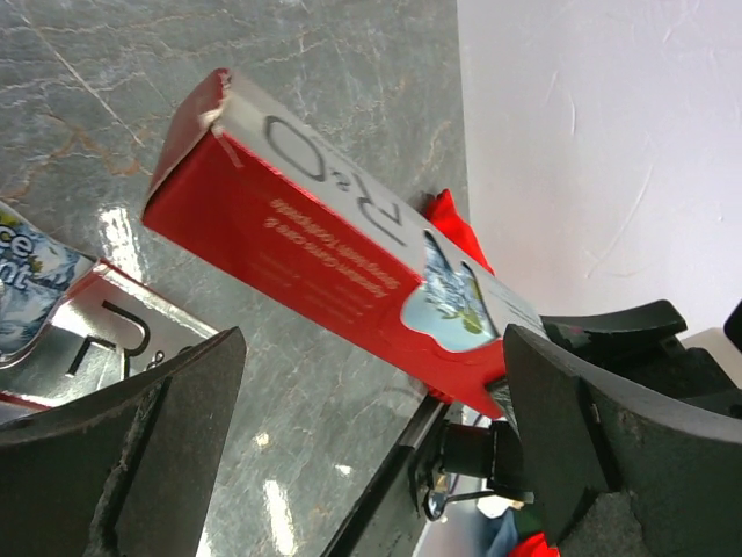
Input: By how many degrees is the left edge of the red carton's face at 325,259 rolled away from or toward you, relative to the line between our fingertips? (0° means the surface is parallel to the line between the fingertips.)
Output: 8 degrees toward
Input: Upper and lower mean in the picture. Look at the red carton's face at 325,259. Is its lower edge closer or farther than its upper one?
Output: farther
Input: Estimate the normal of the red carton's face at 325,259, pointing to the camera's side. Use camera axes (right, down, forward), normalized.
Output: (0.13, 0.69, -0.71)
